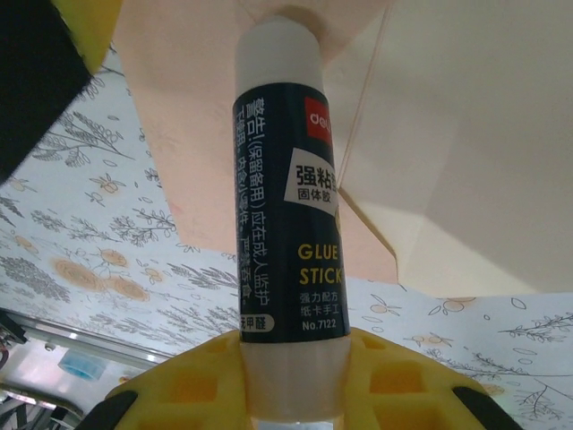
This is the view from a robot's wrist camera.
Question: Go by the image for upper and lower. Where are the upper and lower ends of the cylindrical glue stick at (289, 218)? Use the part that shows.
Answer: (276, 17) and (302, 422)

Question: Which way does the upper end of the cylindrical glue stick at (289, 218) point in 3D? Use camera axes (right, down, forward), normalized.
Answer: (-0.06, -0.99, 0.16)

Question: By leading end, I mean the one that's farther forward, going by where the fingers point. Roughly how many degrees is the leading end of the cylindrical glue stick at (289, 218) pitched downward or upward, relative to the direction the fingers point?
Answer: Up by 56°.

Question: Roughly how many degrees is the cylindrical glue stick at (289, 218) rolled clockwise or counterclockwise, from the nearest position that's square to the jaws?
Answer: CCW by 3°.

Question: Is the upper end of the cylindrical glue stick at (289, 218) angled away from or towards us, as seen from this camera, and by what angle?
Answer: Away by 11°.

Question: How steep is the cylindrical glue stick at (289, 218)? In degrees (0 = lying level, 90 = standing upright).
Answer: 51°.

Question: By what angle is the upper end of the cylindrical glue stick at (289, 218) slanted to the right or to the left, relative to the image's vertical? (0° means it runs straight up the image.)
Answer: Left by 4°.

